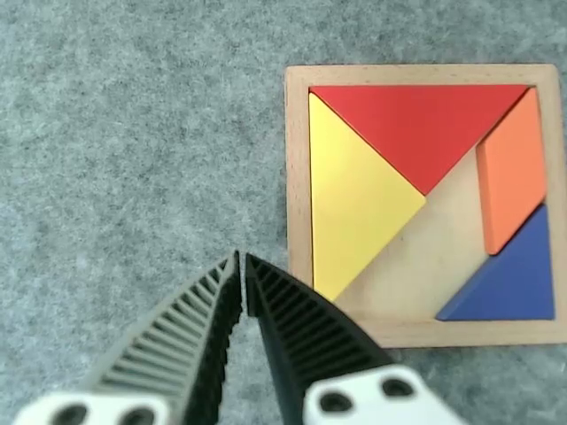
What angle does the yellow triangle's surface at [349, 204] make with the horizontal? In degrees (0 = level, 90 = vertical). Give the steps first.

Normal (right, down, forward): x=0.01, y=-0.09, z=-1.00
Up: x=0.02, y=-0.09, z=-1.00
Result: 0°

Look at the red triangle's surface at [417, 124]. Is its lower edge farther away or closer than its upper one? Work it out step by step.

Normal (right, down, forward): x=0.03, y=-0.10, z=-0.99
Result: Closer

